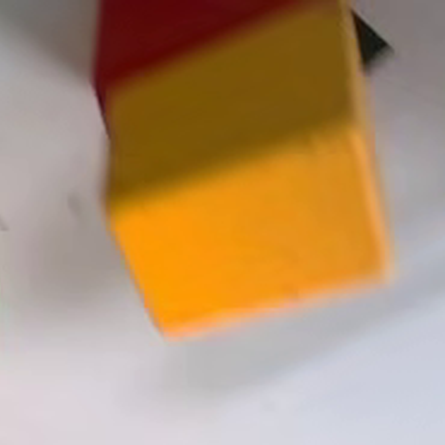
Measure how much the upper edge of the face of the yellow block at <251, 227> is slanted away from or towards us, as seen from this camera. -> 36 deg towards us
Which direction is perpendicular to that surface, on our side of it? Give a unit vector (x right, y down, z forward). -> (0.04, 0.58, -0.81)
